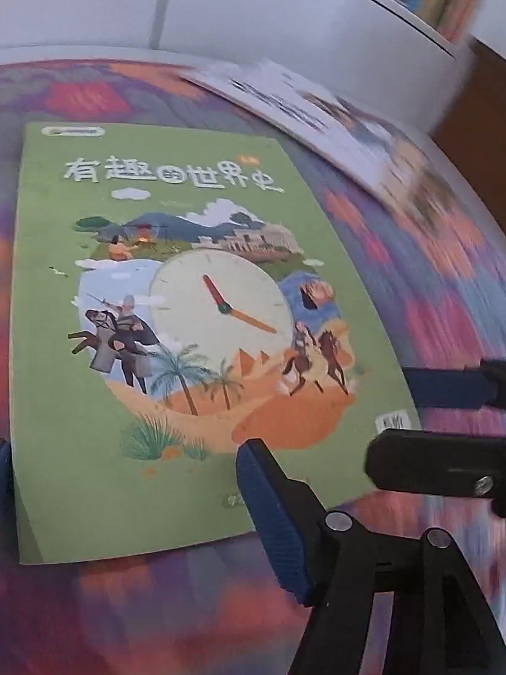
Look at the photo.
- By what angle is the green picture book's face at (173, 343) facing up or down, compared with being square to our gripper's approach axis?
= Up by 43 degrees.
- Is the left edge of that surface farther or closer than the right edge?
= Closer.
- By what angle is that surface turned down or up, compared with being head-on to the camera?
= Up by 28 degrees.
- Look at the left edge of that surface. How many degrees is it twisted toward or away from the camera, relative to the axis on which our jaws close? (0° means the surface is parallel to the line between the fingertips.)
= Toward the camera by 5 degrees.
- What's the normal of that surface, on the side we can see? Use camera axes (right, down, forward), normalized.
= [0.39, -0.47, -0.79]
